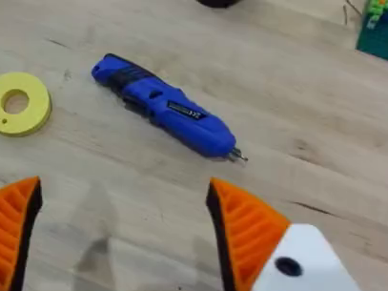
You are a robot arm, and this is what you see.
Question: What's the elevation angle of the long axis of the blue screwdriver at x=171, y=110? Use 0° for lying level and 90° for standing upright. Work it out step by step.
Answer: Ends: right x=246, y=161; left x=98, y=60
Axis, left to right (right, down, forward): (0.81, 0.58, -0.08)
Up: (0.21, -0.34, -0.92)
Result: 3 deg

